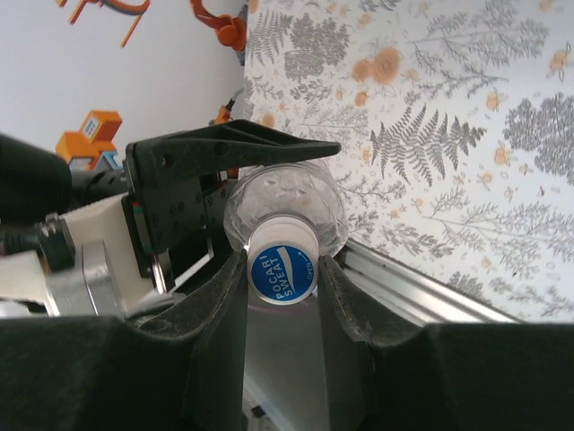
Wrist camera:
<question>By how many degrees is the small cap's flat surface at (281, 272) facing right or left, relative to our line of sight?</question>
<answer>left by 5°</answer>
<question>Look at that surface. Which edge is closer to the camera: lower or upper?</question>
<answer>upper</answer>
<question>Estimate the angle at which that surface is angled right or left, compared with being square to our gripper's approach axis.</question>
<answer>left by 3°</answer>
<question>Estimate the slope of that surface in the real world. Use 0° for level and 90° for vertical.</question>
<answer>49°</answer>
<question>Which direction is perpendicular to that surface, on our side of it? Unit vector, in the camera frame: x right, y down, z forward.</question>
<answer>(-0.06, 0.31, -0.95)</answer>
